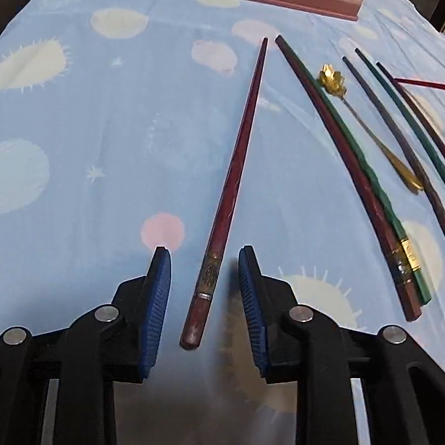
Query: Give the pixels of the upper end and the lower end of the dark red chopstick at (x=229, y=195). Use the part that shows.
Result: (x=265, y=39) and (x=187, y=350)
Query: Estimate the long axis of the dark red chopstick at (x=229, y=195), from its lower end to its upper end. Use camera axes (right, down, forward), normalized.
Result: [0.22, -0.85, 0.49]
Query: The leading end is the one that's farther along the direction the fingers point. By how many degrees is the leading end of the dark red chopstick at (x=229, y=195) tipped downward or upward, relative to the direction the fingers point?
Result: 37° up.
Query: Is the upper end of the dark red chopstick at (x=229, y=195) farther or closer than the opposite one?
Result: Farther.
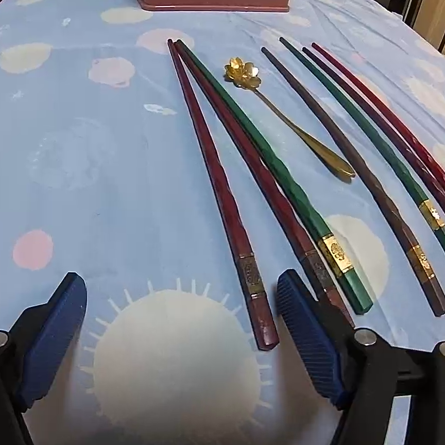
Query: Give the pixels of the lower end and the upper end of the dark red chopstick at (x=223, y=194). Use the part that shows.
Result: (x=271, y=349) and (x=168, y=40)
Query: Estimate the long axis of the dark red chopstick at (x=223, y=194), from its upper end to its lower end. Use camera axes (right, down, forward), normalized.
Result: [0.26, 0.83, -0.49]
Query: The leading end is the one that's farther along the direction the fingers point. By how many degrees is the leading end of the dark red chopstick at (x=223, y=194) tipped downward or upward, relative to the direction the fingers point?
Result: 37° up.
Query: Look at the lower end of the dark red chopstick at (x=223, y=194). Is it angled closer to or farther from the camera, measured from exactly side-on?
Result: Closer.
